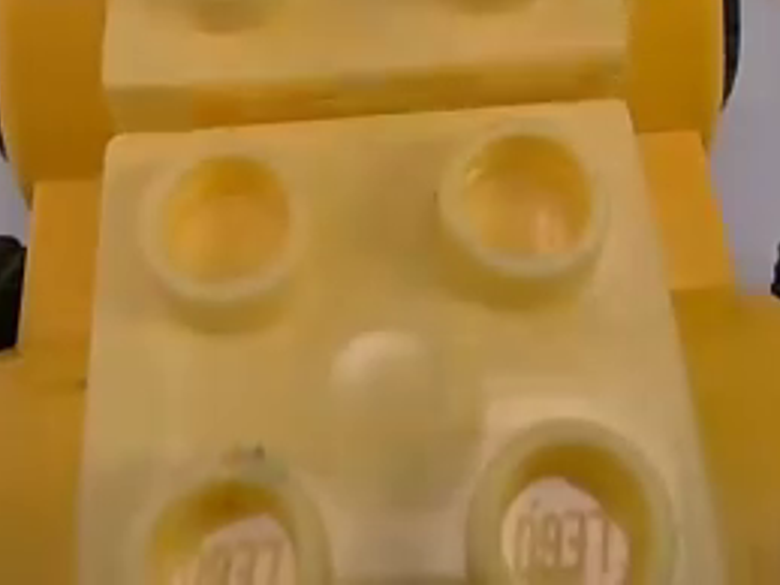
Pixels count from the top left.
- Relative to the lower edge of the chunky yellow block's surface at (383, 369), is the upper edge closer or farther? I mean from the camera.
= Farther.
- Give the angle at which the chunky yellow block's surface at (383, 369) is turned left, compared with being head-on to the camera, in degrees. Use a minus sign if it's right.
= 3
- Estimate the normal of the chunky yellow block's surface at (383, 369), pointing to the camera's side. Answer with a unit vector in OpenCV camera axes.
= [-0.04, -0.31, -0.95]
